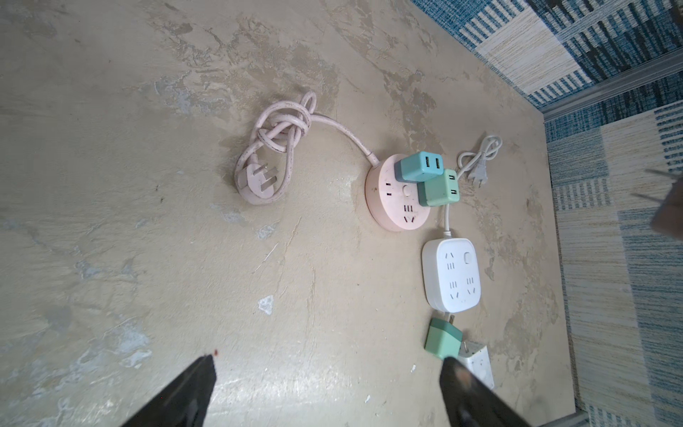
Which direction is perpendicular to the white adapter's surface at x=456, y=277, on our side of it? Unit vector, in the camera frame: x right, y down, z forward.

x=0.52, y=-0.15, z=-0.84

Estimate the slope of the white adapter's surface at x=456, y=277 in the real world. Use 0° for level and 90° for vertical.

0 degrees

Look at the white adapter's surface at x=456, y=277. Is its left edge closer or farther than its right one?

closer

